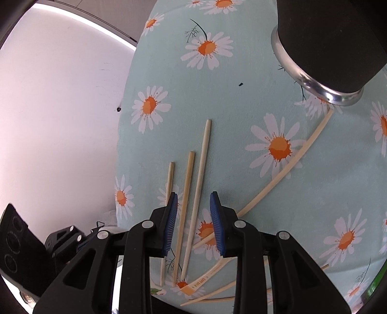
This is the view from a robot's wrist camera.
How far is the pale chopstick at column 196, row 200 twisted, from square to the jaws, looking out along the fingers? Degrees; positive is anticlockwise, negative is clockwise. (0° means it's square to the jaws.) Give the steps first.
Ends: upper column 208, row 119; lower column 182, row 279
Axis, lower to upper (right, down, forward): x=0.14, y=-0.99, z=-0.05
Fingers: x=-0.01, y=-0.23, z=0.97
Result: -8
